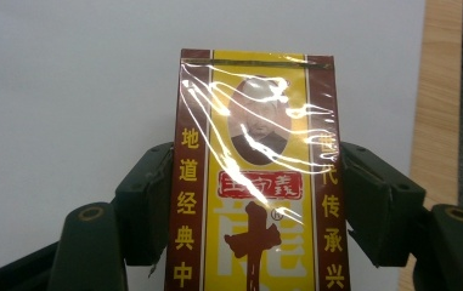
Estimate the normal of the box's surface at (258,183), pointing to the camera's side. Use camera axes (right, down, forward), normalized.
x=0.03, y=-0.26, z=-0.97
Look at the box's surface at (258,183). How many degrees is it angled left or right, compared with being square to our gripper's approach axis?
2° right
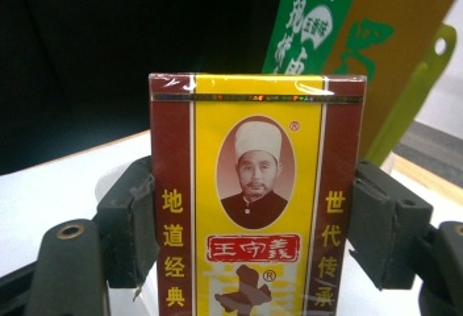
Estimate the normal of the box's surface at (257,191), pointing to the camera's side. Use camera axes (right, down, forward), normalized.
x=0.03, y=0.24, z=-0.97
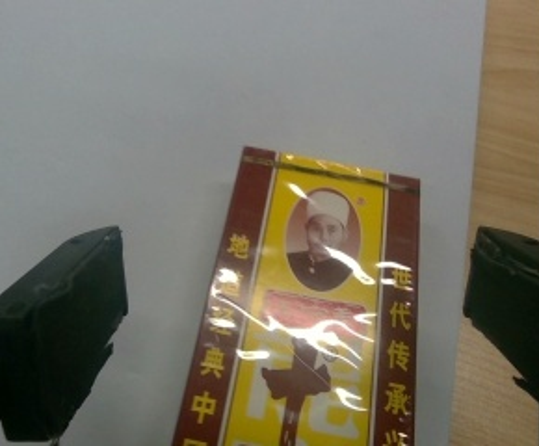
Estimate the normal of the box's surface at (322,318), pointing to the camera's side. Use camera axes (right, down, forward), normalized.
x=0.08, y=-0.41, z=-0.91
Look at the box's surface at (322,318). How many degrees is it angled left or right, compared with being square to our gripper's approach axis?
4° right
